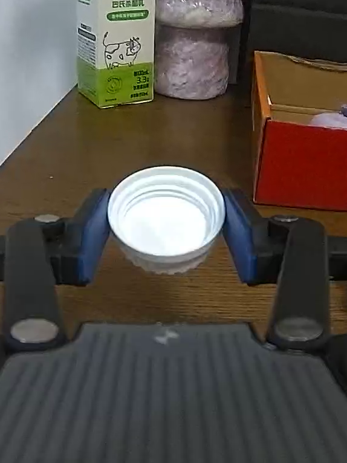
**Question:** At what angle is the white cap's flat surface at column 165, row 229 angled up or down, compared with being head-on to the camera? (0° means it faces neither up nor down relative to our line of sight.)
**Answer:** up by 31°

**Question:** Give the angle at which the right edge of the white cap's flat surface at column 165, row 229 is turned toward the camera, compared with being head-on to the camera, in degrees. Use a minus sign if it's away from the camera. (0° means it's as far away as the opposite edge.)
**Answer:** -2

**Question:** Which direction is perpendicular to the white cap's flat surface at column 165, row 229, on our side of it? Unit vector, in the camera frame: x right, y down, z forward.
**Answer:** [0.05, -0.51, -0.86]

